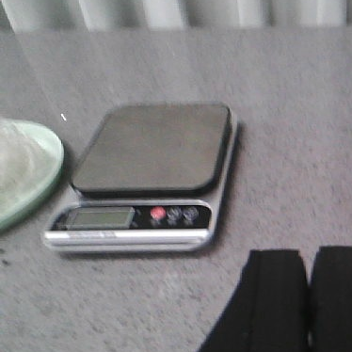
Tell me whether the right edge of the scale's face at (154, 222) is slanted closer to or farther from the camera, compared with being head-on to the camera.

Closer to the camera

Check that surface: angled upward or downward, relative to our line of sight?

Upward

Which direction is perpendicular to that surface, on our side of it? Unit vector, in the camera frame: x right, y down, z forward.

[-0.23, -0.66, -0.71]

